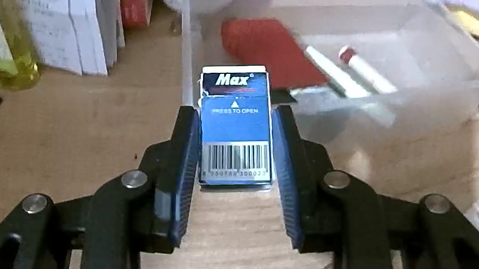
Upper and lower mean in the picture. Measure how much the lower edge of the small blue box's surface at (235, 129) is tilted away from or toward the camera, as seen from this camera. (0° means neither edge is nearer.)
toward by 20°
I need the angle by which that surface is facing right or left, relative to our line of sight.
0°
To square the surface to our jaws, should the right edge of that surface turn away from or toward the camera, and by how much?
turn it away from the camera by 1°
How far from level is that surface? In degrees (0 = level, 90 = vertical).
15°
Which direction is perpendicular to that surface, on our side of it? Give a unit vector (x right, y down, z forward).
(0.01, -0.32, -0.95)
